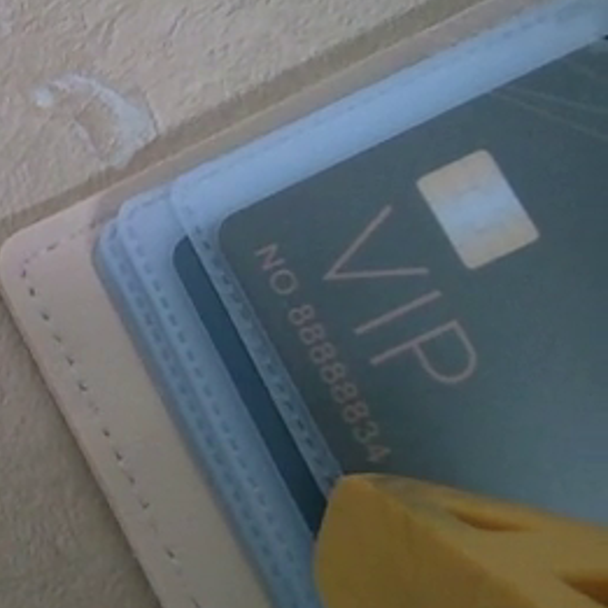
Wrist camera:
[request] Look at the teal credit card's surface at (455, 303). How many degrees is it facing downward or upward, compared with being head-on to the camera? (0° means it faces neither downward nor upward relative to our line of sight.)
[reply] Upward by 1 deg
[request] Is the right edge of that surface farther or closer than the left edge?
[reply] Farther
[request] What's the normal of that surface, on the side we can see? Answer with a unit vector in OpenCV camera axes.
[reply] x=0.42, y=-0.01, z=-0.91
